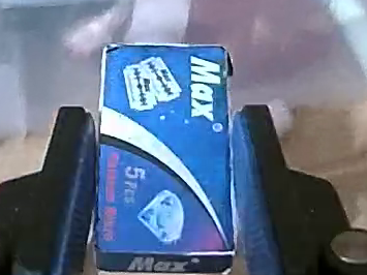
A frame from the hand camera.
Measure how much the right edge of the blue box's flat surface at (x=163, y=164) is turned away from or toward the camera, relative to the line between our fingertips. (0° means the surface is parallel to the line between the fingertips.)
2° toward.
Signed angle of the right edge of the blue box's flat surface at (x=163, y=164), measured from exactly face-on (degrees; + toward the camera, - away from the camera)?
2
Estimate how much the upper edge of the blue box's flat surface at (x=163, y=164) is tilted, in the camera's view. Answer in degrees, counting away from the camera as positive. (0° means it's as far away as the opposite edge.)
22
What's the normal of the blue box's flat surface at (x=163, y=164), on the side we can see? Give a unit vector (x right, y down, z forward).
x=0.00, y=-0.41, z=-0.91
